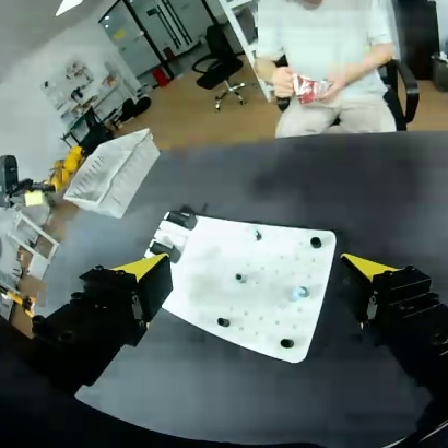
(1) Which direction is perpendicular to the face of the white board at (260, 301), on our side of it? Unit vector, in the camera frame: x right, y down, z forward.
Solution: (-0.48, -0.49, -0.72)
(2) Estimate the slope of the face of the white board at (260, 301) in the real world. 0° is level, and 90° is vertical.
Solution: 1°.
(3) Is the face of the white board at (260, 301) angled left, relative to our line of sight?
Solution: Yep.
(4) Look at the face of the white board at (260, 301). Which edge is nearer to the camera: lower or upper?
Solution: Lower.
